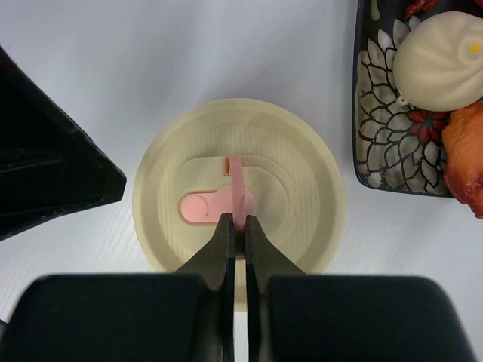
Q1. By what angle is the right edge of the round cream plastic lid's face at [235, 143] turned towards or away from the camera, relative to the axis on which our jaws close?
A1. towards by 6 degrees

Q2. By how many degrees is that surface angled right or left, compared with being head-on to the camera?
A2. left by 8 degrees

